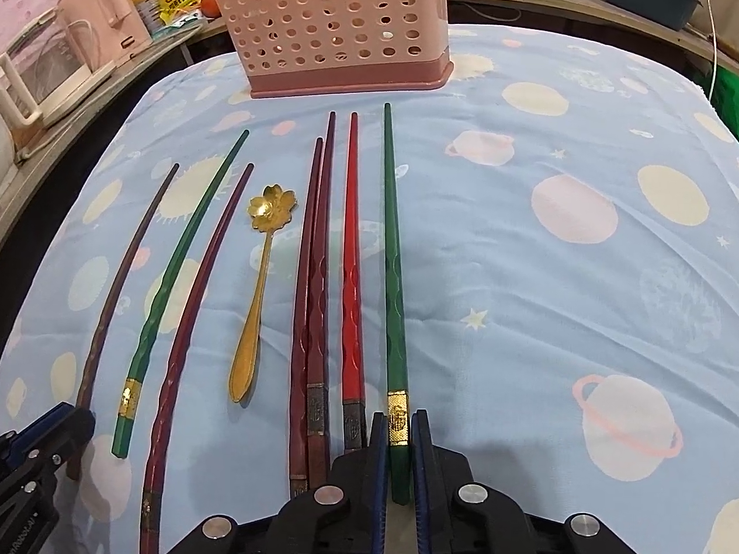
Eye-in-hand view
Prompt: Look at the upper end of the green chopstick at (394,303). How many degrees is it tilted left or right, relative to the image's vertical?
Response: 2 deg left

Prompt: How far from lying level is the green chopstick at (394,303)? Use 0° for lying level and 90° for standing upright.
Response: 1 deg

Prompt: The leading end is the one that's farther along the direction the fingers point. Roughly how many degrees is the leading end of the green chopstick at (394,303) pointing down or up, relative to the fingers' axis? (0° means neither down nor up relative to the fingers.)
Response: 48 deg up

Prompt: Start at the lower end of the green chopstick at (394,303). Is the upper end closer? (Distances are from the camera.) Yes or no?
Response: no

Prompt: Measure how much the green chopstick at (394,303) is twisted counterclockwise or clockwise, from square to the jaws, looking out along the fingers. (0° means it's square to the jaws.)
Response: 3 deg counterclockwise

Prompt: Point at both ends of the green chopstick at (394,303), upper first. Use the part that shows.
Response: (387,103) and (402,504)

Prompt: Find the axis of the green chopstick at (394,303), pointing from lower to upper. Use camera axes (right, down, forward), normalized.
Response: [0.00, -0.81, 0.59]

